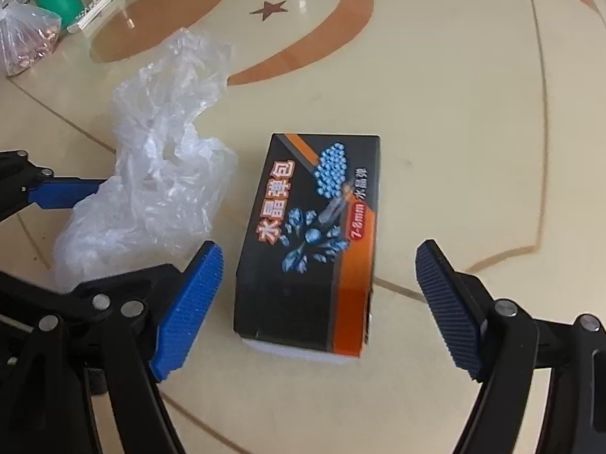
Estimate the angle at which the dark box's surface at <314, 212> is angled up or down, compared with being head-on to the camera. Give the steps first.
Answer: Normal (right, down, forward): [-0.19, -0.40, -0.90]
Result: 26 deg up
